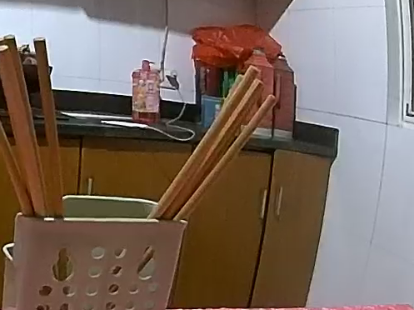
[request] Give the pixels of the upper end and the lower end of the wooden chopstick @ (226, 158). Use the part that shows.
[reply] (273, 96) and (177, 219)
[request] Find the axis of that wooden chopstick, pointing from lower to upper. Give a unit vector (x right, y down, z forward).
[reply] [0.63, -0.76, -0.12]
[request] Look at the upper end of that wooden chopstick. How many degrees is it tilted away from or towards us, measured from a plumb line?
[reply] Towards by 3°
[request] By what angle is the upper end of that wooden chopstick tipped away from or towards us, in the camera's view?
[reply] Towards by 6°
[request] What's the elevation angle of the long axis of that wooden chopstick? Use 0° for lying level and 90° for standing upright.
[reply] 58°
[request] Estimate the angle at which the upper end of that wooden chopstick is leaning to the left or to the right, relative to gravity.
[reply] Right by 31°
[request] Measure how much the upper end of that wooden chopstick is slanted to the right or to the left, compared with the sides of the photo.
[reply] Right by 38°
